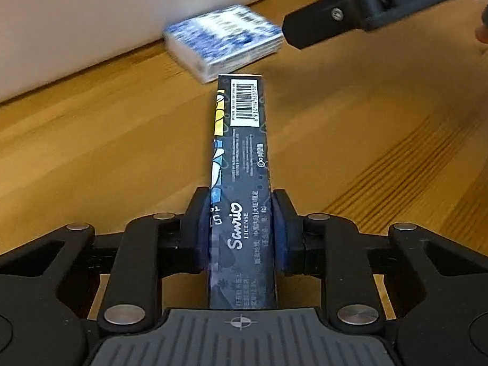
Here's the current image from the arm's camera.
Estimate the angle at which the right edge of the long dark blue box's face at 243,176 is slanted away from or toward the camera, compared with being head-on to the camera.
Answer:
3 deg away
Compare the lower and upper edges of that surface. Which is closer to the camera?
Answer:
Lower
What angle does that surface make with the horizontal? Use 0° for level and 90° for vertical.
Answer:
6 deg
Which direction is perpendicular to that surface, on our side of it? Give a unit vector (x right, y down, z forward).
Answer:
x=0.04, y=-0.66, z=-0.75
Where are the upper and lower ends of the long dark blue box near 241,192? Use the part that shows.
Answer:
239,73 and 243,309
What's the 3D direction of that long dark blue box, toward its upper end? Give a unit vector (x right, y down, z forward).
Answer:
x=-0.02, y=-0.75, z=0.66
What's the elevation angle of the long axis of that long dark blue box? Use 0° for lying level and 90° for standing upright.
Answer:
5 deg
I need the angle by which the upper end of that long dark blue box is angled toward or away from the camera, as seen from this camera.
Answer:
44 deg away
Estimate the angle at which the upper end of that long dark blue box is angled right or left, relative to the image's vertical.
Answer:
1 deg left
